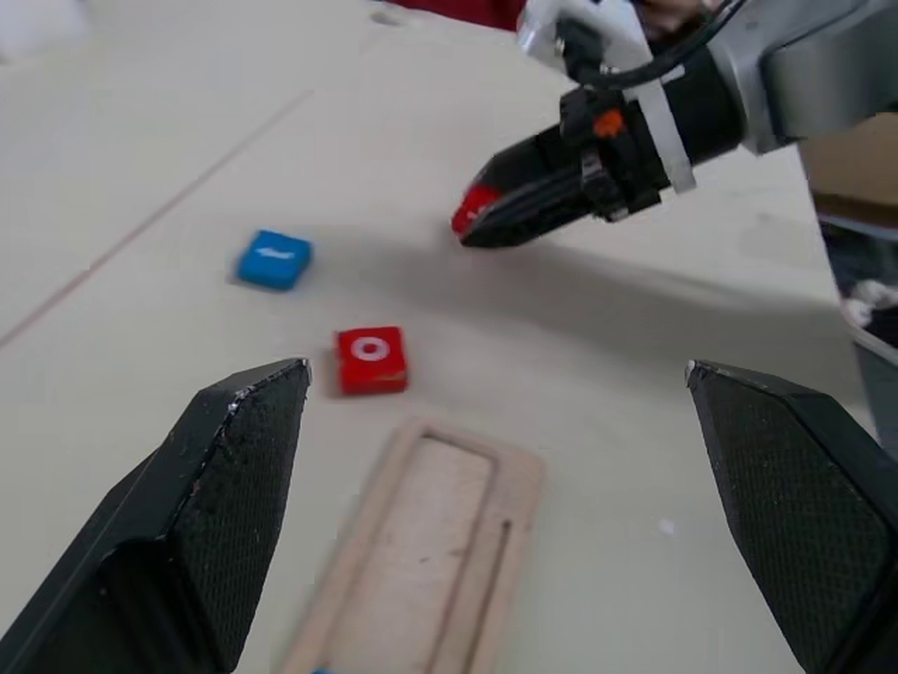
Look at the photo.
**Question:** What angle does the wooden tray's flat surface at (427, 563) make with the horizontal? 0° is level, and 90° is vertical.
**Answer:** 3 degrees

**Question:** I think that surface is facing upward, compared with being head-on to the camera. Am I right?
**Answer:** Yes

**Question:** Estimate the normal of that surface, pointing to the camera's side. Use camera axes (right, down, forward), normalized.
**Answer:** [0.09, -0.72, -0.69]

